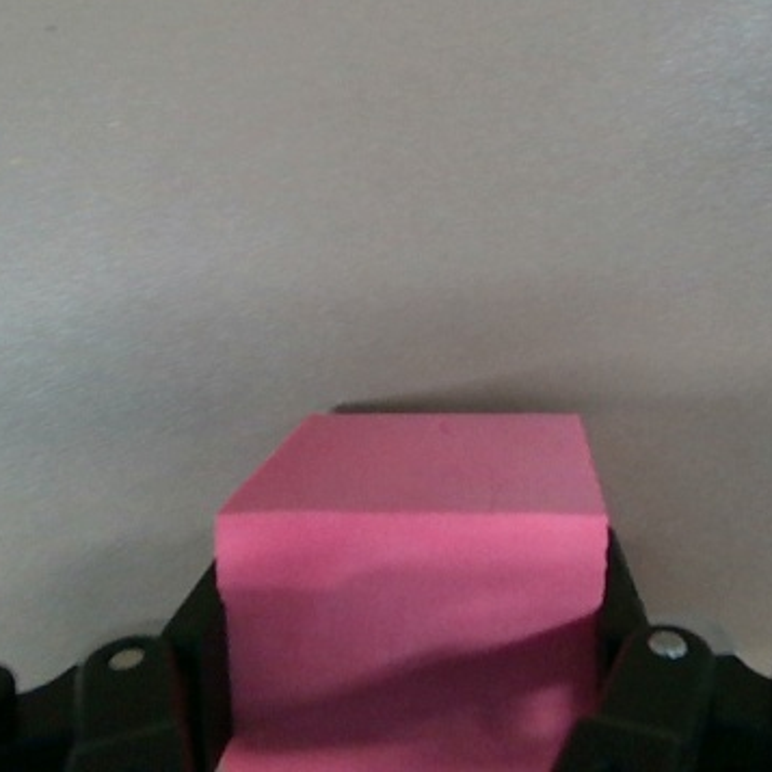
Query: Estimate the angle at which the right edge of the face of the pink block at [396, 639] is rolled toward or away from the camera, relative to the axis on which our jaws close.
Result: toward by 3 degrees
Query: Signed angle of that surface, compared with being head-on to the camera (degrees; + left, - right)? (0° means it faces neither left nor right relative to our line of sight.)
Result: 9
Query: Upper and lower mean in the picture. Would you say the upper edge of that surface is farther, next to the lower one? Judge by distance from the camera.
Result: no
